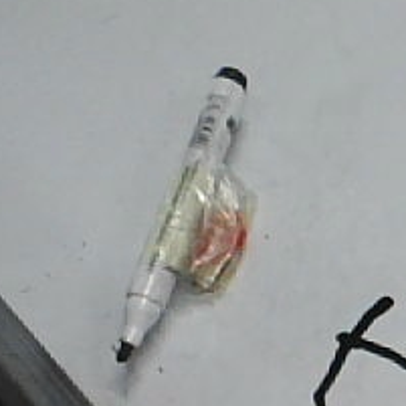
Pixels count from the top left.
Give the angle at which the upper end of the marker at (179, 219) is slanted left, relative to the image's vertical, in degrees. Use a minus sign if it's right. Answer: -21
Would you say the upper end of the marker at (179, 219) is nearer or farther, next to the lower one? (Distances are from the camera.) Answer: farther
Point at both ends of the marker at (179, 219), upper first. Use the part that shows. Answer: (236, 69) and (123, 363)
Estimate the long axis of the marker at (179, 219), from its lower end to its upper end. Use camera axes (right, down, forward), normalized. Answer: [0.34, -0.83, 0.44]
